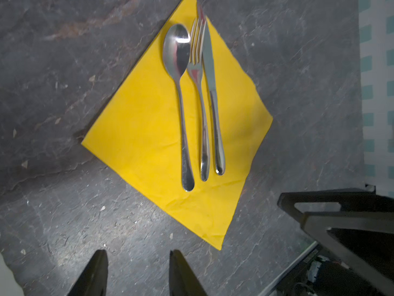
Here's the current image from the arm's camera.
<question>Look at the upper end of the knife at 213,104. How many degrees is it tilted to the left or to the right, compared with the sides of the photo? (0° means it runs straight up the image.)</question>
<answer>7 deg to the left</answer>
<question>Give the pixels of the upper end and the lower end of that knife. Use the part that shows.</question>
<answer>204,23 and 221,175</answer>
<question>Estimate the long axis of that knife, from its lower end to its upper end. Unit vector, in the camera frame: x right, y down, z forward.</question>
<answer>(-0.14, -0.98, -0.12)</answer>
